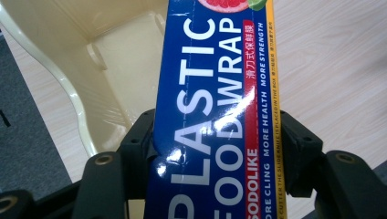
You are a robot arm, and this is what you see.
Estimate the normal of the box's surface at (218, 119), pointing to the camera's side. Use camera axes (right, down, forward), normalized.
(0.00, -0.31, -0.95)

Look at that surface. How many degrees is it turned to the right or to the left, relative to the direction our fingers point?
0 degrees

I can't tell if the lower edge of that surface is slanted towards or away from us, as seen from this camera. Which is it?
towards us

